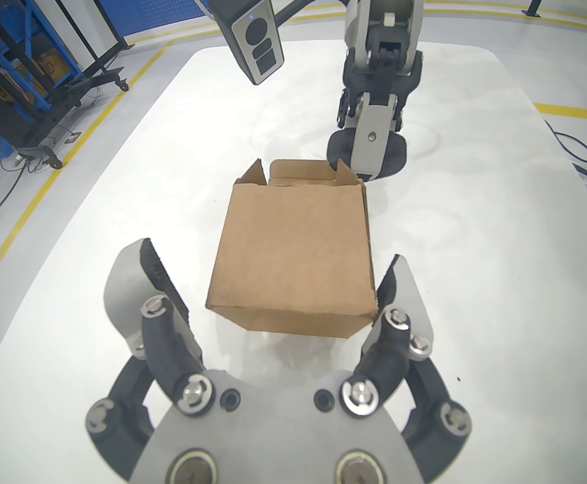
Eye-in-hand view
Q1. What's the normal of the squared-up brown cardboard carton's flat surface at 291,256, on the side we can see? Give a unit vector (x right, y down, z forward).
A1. (0.00, -0.48, -0.88)

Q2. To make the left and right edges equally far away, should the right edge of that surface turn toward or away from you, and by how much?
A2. Turn it away from me by 1 deg.

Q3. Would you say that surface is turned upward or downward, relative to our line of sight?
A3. Up.

